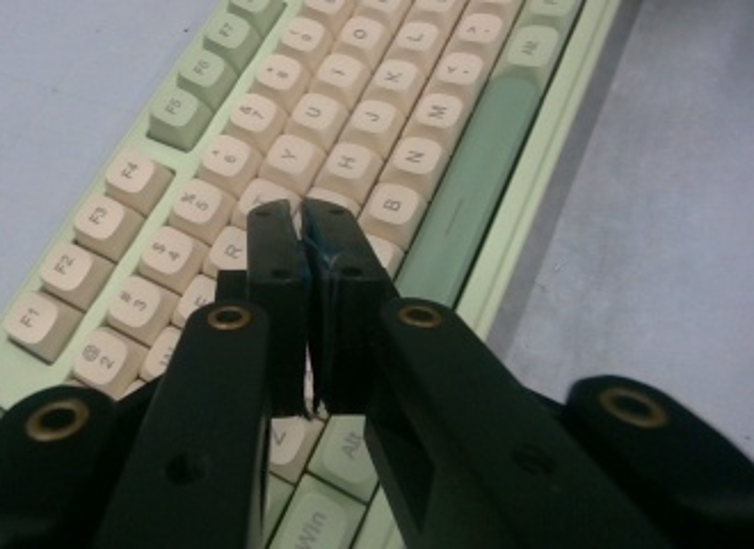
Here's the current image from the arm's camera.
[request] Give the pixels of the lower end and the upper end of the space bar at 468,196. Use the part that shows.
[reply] 422,302 and 520,77
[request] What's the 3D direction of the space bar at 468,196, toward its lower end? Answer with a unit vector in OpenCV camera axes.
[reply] x=-0.39, y=0.85, z=-0.36
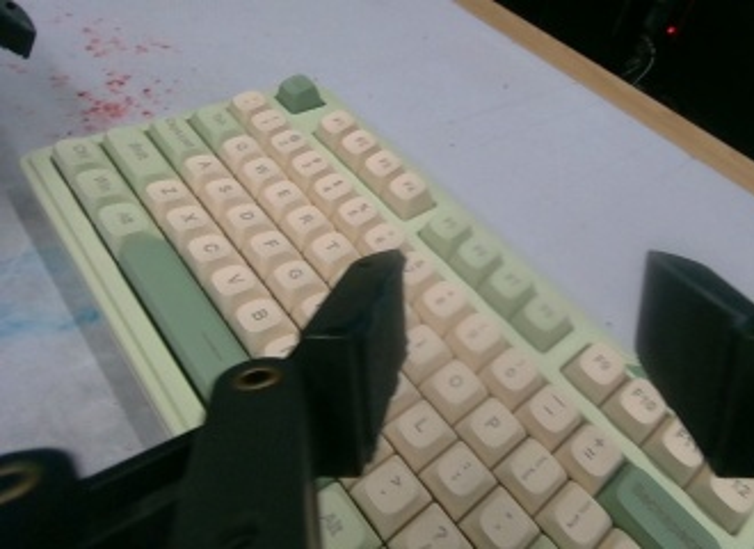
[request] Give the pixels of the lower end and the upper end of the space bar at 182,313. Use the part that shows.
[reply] 230,383 and 131,237
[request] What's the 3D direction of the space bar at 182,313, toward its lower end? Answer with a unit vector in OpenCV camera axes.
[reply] x=0.59, y=0.62, z=-0.52
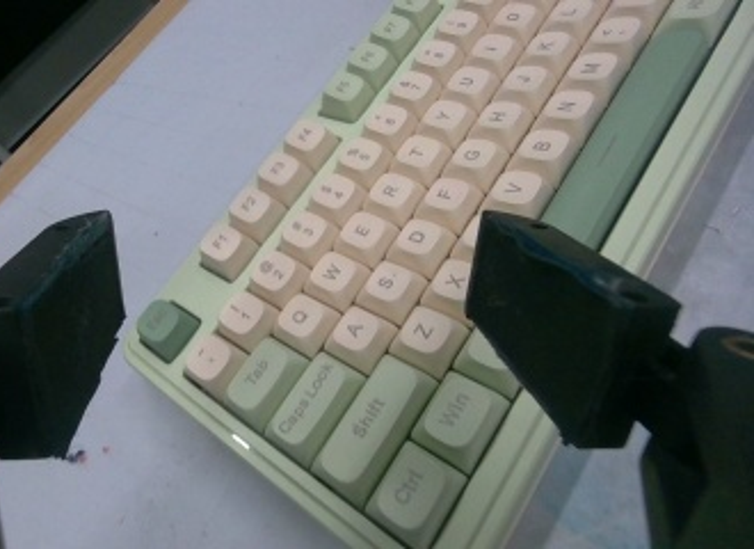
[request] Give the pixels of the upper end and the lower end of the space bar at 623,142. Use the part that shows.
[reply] 691,26 and 568,237
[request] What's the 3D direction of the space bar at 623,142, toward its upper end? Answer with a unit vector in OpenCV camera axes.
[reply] x=0.52, y=-0.78, z=0.34
